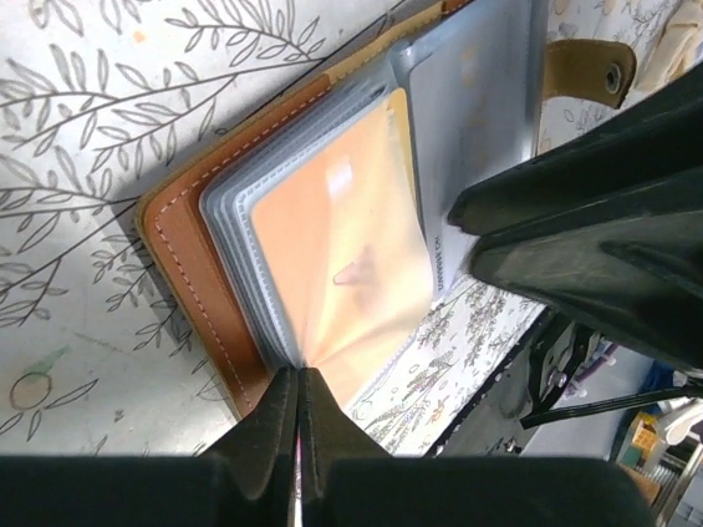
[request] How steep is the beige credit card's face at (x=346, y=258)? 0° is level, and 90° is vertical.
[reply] 1 degree.
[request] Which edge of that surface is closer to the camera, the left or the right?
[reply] Left.
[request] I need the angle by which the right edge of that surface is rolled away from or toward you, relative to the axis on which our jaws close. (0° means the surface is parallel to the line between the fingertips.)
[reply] 45 degrees away.
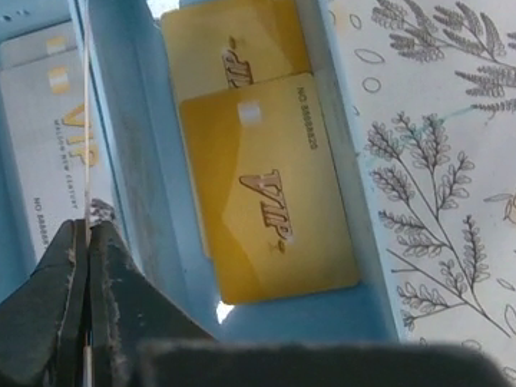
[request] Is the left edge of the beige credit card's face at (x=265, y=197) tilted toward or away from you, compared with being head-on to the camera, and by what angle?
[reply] 1 degree away.
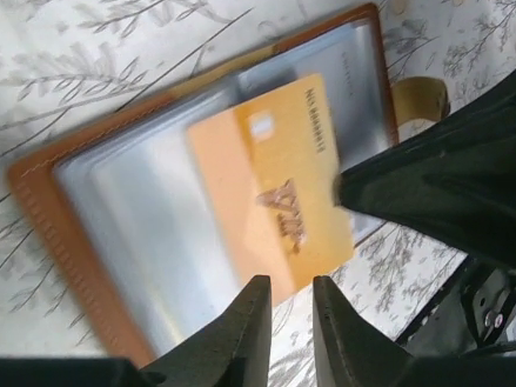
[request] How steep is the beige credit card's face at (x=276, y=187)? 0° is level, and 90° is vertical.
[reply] 9 degrees.
